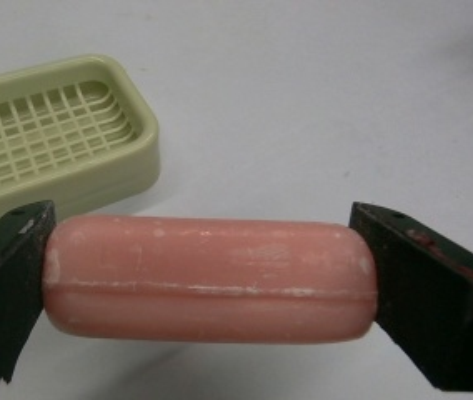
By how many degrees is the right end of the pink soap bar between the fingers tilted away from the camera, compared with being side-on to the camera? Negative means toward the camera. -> 6
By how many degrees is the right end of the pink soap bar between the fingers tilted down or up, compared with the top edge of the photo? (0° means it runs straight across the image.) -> Down by 3°
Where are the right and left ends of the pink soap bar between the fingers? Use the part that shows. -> 376,291 and 43,273
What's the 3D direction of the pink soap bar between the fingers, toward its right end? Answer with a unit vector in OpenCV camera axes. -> (0.98, 0.05, 0.17)
